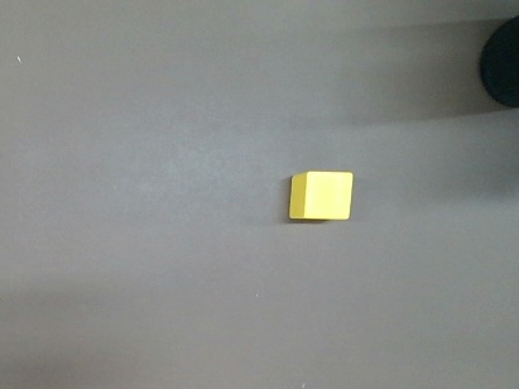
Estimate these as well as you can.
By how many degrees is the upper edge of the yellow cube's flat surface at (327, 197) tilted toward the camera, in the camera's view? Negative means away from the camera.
-1

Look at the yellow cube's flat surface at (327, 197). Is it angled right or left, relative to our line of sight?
right

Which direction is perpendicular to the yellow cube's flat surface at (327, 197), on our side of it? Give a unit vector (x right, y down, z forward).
x=0.25, y=-0.04, z=-0.97

